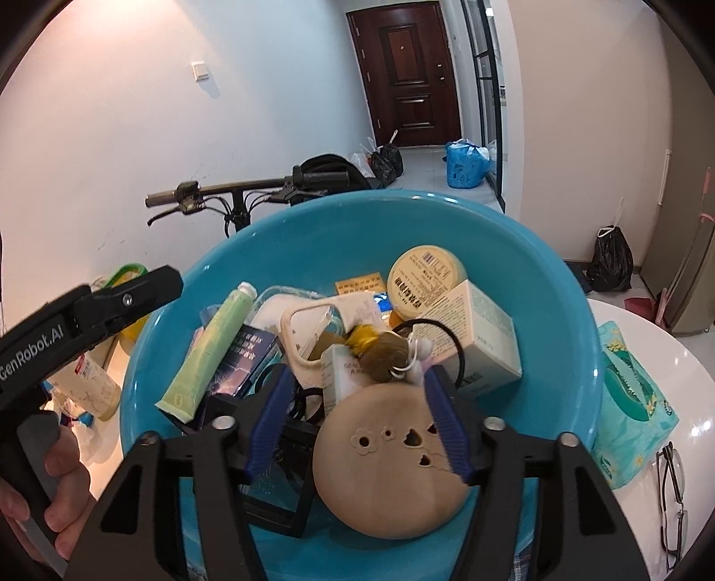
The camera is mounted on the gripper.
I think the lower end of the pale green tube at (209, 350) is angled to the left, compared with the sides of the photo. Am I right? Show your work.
Ends: lower (173, 418); upper (251, 285)
Result: Yes.
